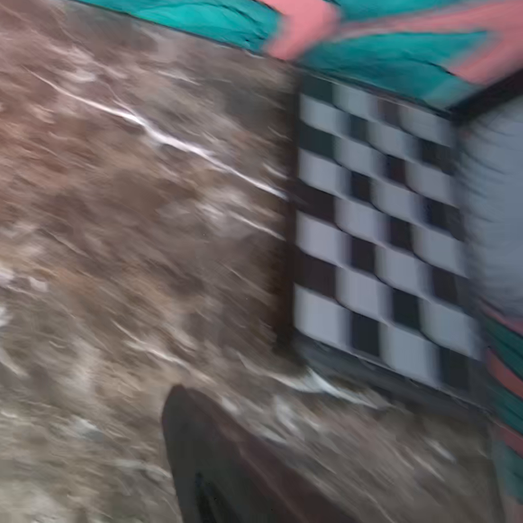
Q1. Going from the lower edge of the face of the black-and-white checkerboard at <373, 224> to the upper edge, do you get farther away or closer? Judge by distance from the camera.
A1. Farther away

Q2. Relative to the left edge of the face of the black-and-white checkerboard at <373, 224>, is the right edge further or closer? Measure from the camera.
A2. Further

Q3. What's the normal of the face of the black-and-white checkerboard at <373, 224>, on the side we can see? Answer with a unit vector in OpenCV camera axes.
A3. [0.59, -0.28, -0.75]

